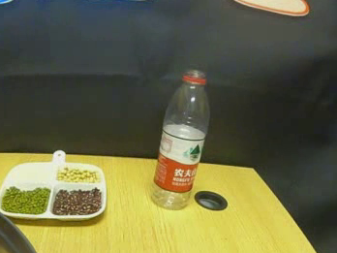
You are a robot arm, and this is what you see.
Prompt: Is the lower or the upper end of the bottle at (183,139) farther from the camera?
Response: The lower end.

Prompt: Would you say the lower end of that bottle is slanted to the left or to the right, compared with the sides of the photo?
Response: To the left.

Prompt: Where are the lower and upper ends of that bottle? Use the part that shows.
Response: (169,208) and (193,69)

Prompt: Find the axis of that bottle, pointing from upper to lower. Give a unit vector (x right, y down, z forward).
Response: x=-0.14, y=0.98, z=0.10

